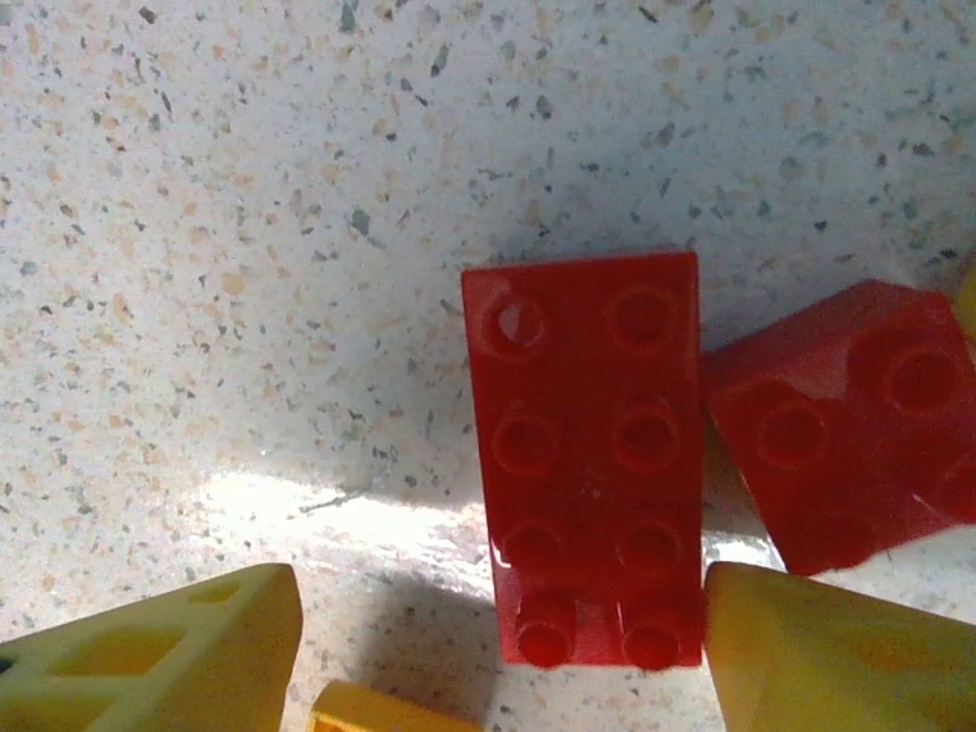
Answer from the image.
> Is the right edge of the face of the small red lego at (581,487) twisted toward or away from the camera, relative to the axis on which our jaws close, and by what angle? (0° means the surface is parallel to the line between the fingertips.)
7° toward.
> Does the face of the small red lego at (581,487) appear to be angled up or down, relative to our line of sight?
Down.
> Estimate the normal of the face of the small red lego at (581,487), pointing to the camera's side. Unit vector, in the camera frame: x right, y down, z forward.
[-0.14, 0.21, -0.97]
